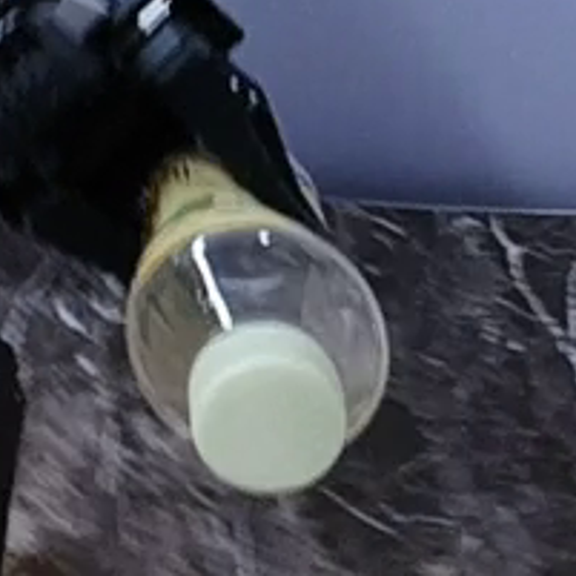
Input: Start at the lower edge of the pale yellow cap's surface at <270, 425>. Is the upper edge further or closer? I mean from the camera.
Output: closer
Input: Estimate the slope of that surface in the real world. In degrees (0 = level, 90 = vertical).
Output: 59 degrees
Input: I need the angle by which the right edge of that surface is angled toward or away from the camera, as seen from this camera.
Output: 7 degrees away
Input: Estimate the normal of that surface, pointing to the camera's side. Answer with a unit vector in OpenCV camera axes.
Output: (0.12, 0.29, -0.95)
